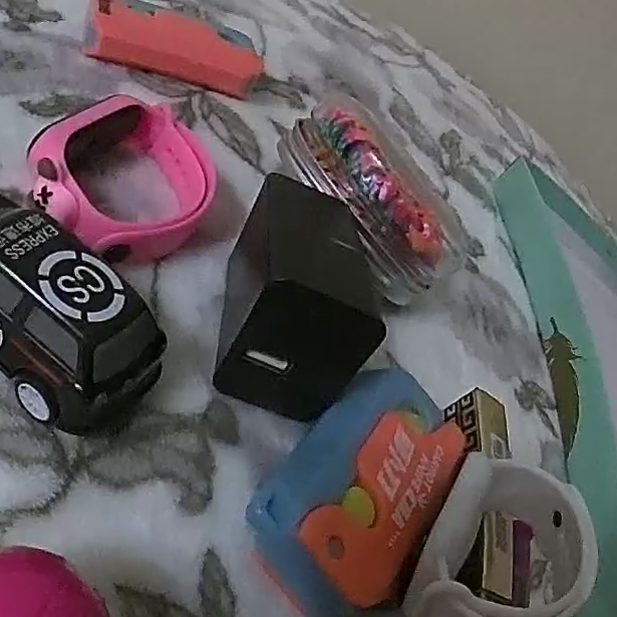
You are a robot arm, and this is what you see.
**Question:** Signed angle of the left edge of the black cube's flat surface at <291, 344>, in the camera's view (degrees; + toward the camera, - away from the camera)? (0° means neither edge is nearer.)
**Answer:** 1

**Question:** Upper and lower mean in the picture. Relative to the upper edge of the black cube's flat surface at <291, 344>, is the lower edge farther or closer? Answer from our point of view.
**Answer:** farther

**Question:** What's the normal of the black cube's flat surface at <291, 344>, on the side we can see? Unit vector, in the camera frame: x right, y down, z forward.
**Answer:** x=0.04, y=0.67, z=-0.75

